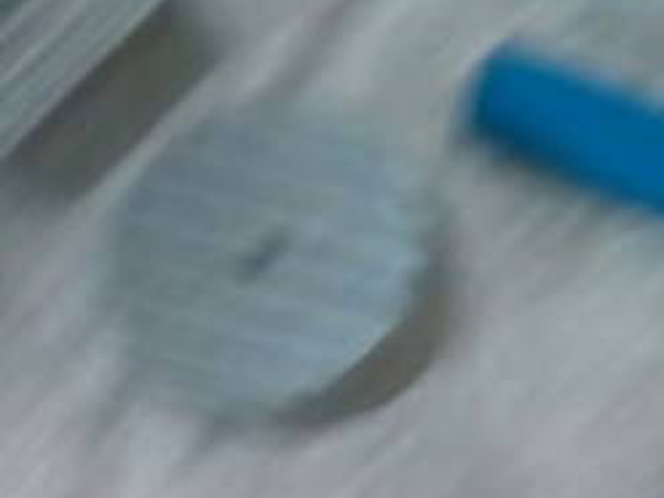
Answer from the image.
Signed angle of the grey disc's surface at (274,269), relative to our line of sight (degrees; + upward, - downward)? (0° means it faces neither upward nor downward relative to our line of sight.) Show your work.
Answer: Normal (right, down, forward): (-0.27, -0.19, -0.94)
Result: 11
